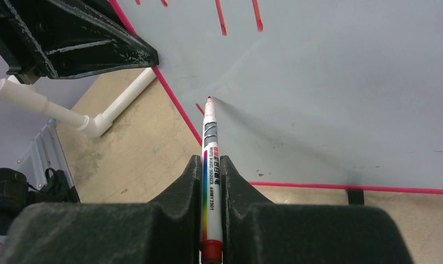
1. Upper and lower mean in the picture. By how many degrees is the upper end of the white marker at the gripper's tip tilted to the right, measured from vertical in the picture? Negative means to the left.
-1
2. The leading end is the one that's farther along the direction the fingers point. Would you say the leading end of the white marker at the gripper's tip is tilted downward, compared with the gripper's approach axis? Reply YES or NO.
YES
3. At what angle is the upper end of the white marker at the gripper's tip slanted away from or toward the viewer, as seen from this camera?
away by 53°
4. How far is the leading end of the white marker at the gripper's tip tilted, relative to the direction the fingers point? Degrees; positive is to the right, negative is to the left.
-1
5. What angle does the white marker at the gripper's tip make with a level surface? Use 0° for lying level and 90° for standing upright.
25°
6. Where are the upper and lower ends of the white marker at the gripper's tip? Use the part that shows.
(209,96) and (212,263)
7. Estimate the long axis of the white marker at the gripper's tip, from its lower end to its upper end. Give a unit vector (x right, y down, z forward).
x=-0.05, y=-0.55, z=0.84
